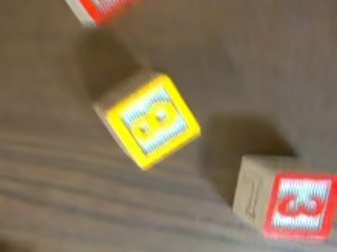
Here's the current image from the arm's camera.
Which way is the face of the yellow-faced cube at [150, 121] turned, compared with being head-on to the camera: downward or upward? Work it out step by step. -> Normal (right, down, forward): (0.31, 0.19, -0.93)
Result: down
